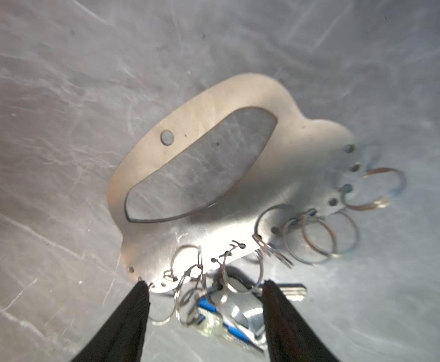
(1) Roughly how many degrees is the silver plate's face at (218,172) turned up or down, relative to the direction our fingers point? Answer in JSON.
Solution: {"direction": "up", "degrees": 12}
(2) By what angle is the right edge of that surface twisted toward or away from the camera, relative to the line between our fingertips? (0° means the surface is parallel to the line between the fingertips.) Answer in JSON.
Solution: {"direction": "toward", "degrees": 15}
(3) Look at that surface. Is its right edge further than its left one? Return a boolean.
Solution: false
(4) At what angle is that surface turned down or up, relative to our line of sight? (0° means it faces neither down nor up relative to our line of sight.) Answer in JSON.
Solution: {"direction": "down", "degrees": 13}
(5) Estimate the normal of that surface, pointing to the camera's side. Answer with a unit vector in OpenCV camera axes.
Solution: [-0.18, 0.27, -0.95]
